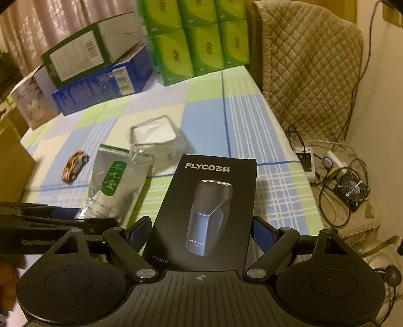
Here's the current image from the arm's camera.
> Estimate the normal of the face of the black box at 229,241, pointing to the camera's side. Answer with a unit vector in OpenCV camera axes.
[-0.12, -0.62, -0.78]
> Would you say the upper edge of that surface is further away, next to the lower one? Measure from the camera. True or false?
true
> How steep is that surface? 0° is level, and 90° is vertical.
3 deg
